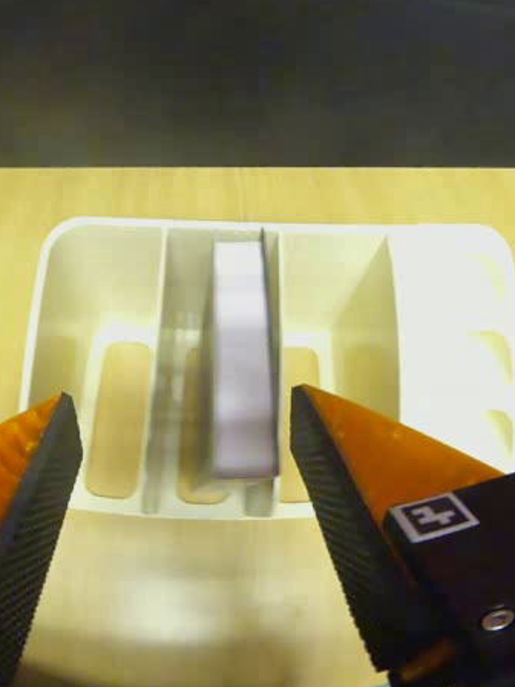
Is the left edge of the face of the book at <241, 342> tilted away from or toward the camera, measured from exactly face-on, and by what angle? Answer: 4° toward
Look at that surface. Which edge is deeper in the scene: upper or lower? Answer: upper
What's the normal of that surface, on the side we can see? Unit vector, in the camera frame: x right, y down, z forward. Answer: x=0.10, y=-0.36, z=-0.93
